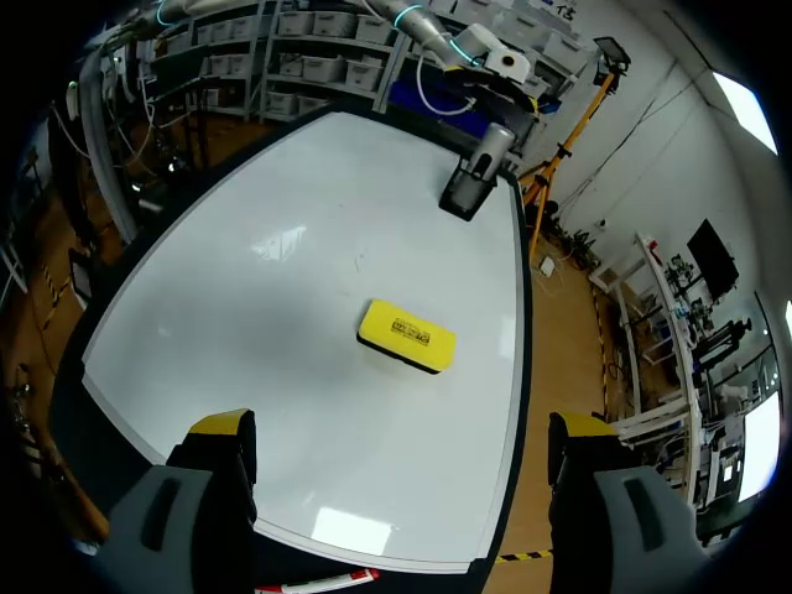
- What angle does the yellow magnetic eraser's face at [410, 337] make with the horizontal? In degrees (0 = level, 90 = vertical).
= 6°
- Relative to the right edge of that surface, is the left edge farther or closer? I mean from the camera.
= Closer
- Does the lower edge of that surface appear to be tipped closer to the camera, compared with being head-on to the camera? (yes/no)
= Yes
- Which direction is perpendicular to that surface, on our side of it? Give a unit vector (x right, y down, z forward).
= (0.20, -0.46, -0.87)
